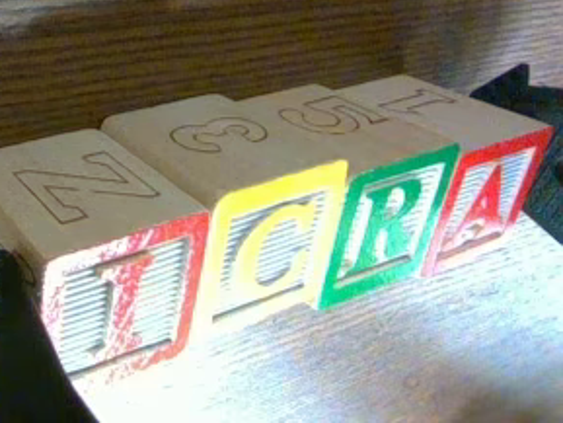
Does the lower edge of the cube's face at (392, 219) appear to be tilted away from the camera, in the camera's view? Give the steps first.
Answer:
Normal (right, down, forward): [0.72, 0.47, -0.52]
Result: Yes
